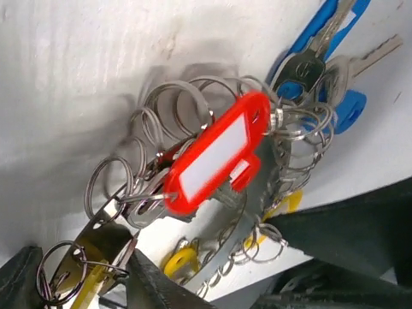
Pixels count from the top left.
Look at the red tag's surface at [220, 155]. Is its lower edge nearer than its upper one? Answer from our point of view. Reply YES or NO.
NO
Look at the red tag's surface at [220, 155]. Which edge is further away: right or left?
Right
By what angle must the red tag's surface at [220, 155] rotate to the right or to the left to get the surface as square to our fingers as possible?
Turn it 33 degrees left
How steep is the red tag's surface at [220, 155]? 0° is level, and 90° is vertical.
11 degrees
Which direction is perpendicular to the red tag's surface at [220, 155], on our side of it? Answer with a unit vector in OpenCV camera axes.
x=0.72, y=0.36, z=-0.59
